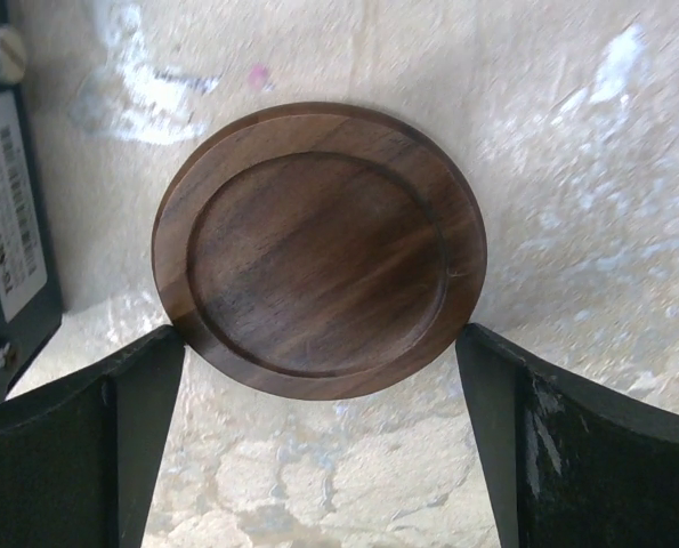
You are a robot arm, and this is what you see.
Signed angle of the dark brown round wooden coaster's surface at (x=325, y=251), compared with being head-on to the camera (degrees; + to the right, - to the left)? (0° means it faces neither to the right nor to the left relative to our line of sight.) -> -1
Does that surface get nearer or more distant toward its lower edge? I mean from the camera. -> More distant.
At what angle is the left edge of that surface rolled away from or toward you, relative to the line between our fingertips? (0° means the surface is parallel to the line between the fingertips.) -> Away from me by 1°.
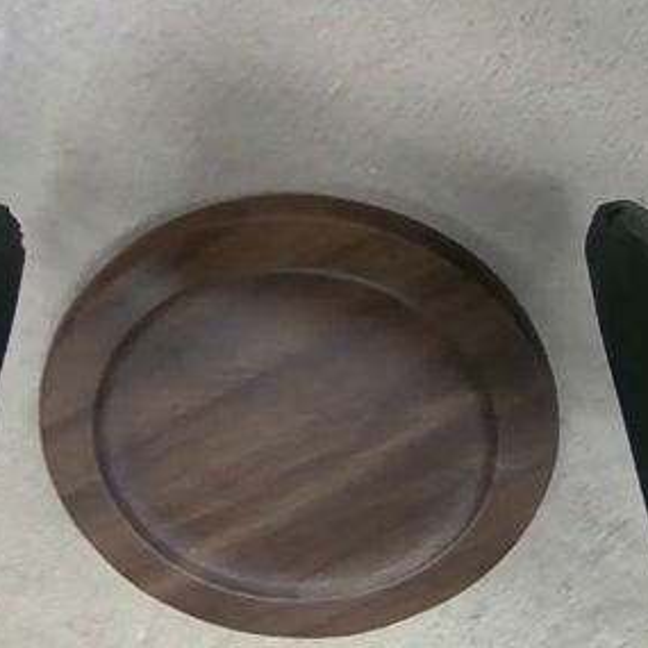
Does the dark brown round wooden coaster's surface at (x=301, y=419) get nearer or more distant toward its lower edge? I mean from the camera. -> More distant.
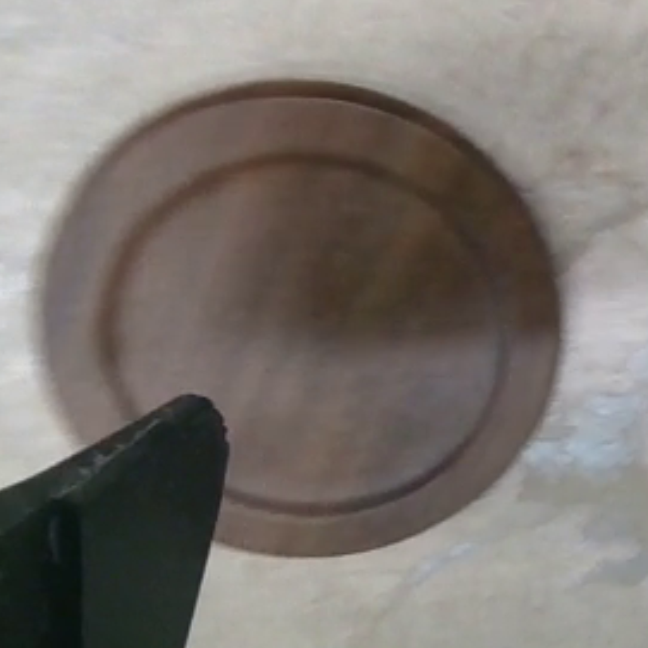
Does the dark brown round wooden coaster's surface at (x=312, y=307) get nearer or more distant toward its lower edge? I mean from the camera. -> More distant.
